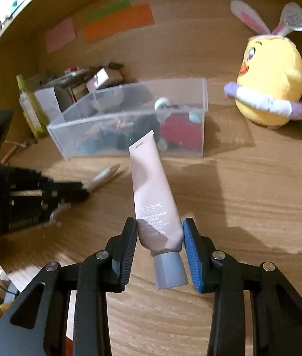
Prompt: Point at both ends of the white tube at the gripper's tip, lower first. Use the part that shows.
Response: (173, 287) and (139, 133)

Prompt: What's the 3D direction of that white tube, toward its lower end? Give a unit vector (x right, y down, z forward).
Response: (0.18, 0.78, -0.60)

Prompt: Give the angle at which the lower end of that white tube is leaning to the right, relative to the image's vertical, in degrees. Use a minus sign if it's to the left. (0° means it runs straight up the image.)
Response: 13

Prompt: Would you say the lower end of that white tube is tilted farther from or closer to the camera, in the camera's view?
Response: Closer

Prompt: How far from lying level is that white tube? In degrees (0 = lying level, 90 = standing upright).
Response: 9 deg

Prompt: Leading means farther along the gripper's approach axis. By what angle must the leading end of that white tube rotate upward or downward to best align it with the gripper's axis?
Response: Turn it down by 39 deg

